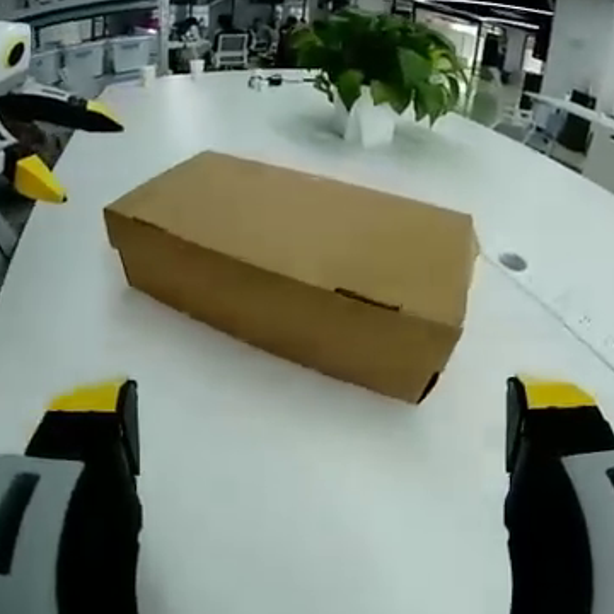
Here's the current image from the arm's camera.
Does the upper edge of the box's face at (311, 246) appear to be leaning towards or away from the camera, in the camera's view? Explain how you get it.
Normal (right, down, forward): x=0.05, y=-0.71, z=-0.70
Result: away

